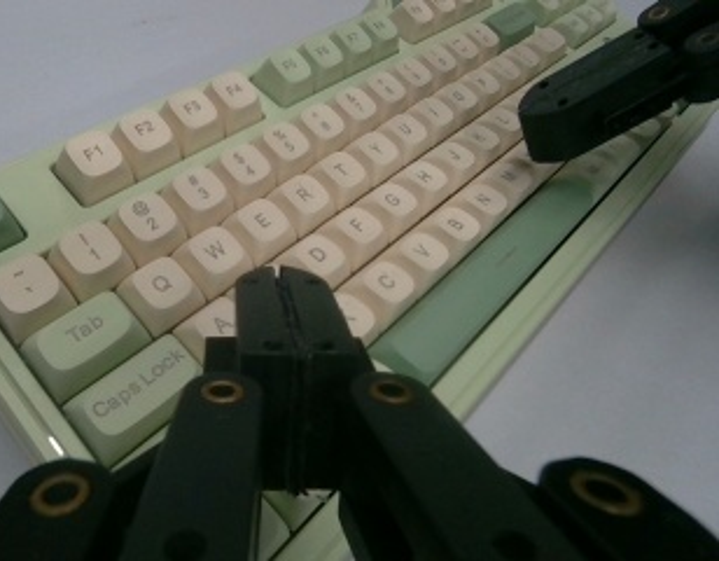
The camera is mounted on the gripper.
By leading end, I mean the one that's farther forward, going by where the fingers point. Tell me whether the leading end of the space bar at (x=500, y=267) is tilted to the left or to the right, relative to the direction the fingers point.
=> Right
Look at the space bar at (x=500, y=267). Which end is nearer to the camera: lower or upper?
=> Lower
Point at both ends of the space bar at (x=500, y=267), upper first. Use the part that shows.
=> (x=632, y=135) and (x=392, y=375)
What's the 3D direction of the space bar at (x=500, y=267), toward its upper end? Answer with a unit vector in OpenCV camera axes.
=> [0.60, -0.50, 0.63]
